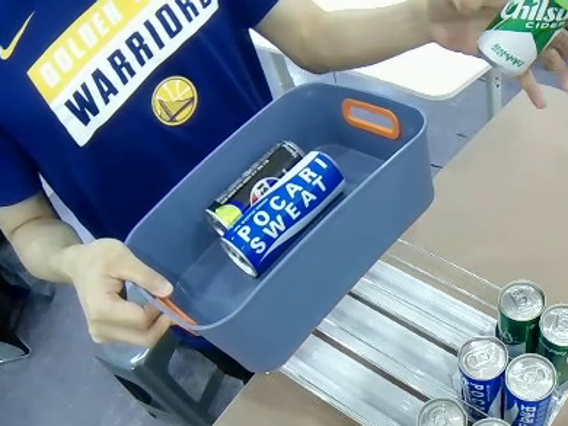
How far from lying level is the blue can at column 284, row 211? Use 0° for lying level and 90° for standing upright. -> 2 degrees.
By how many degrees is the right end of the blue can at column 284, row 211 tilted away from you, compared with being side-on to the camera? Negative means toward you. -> 15
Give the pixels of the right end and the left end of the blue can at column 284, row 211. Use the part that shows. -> column 335, row 163 and column 234, row 262
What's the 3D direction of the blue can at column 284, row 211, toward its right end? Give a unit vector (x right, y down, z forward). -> [0.69, -0.68, 0.25]
